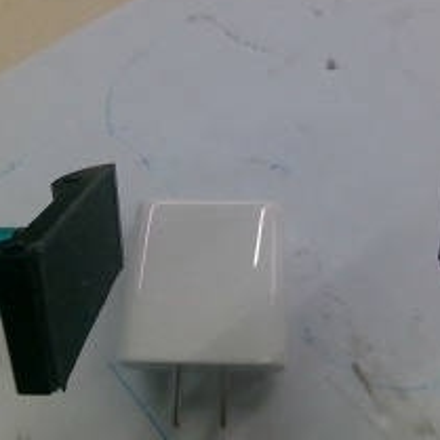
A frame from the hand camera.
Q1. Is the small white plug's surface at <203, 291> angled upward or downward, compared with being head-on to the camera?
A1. Up.

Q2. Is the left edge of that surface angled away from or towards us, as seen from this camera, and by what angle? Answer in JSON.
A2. {"direction": "away", "degrees": 3}

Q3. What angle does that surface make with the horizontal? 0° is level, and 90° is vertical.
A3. 1°.

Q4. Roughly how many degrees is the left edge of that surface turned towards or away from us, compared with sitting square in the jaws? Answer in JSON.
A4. {"direction": "towards", "degrees": 1}

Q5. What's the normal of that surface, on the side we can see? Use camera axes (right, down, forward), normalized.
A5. [-0.02, -0.41, -0.91]

